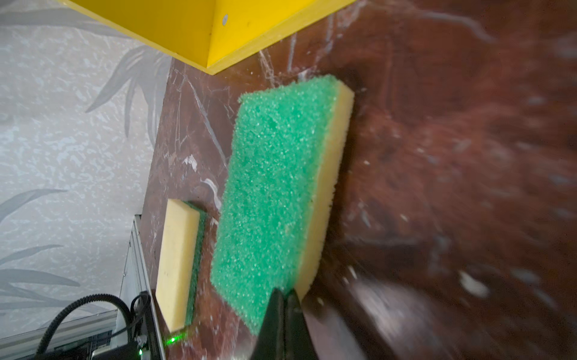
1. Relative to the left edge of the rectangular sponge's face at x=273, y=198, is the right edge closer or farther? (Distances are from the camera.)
Closer.
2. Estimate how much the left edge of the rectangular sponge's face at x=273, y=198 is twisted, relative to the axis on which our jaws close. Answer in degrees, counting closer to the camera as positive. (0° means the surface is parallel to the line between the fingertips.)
-43
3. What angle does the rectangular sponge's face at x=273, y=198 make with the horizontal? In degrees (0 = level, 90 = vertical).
4°.
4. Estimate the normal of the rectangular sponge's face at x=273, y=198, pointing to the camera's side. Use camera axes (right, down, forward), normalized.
[-0.65, -0.11, -0.75]
